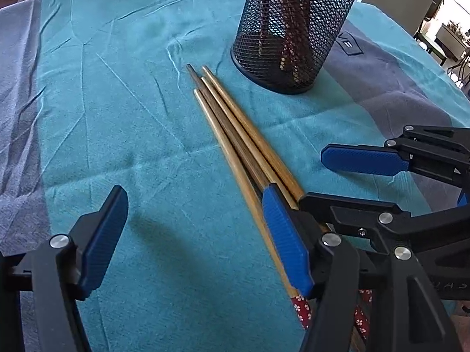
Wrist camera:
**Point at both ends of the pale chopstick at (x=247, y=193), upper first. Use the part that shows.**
(x=198, y=87) and (x=293, y=298)

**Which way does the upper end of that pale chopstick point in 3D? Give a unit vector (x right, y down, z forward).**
[-0.39, -0.86, 0.33]

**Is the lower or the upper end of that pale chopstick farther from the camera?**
the upper end

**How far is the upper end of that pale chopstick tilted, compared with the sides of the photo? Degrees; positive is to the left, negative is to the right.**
24

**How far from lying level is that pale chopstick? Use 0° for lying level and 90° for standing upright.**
0 deg

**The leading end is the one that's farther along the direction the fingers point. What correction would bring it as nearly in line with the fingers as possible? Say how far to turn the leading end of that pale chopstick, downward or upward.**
turn it 38 deg downward

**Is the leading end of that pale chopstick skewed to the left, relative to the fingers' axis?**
yep

